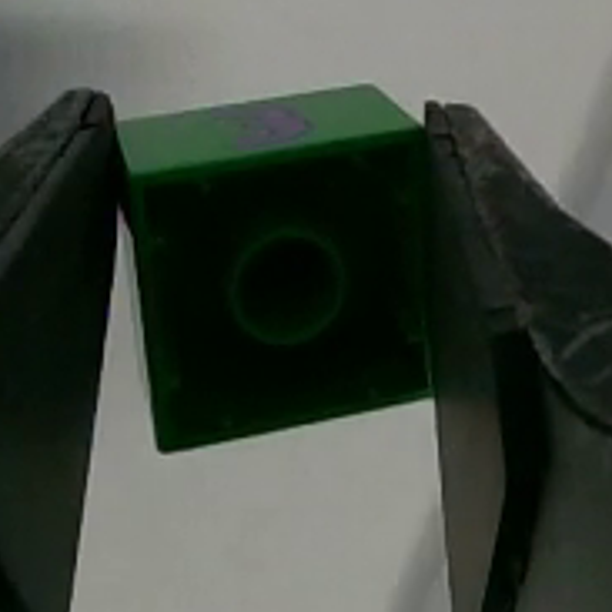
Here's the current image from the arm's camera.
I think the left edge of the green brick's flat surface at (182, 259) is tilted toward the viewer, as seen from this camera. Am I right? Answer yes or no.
yes
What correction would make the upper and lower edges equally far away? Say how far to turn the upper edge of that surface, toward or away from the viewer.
turn it 22 degrees away from the viewer
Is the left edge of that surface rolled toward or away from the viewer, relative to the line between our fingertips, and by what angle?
16 degrees toward the viewer
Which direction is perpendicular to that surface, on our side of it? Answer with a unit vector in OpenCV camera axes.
[0.26, 0.41, -0.88]
